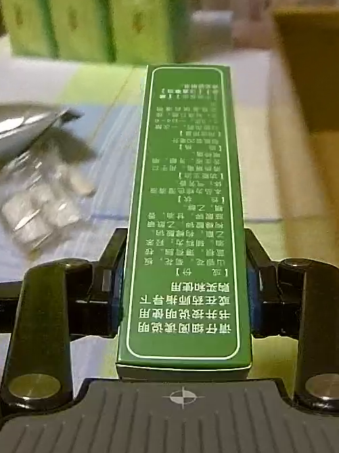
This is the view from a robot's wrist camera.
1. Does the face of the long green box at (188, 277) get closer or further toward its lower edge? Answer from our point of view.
Closer
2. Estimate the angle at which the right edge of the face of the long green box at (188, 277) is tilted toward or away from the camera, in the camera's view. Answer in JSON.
{"direction": "none", "degrees": 0}
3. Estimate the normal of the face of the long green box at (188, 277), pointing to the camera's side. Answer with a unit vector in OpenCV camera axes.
[-0.04, -0.59, -0.81]
